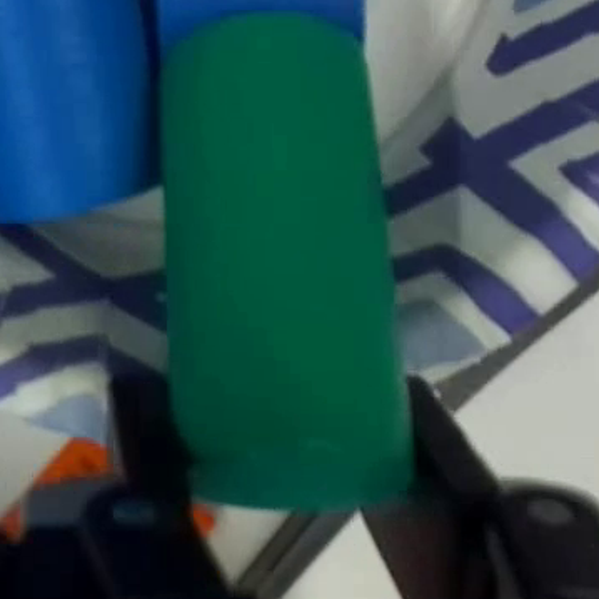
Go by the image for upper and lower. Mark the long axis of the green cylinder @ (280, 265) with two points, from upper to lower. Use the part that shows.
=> (263, 13) and (296, 513)
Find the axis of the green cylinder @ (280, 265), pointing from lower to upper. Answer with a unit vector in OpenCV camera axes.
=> x=-0.07, y=-0.90, z=0.43
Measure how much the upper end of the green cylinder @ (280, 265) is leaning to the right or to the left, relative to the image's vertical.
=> Left by 4 deg.
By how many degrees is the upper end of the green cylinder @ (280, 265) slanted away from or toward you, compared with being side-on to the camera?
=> Away by 28 deg.
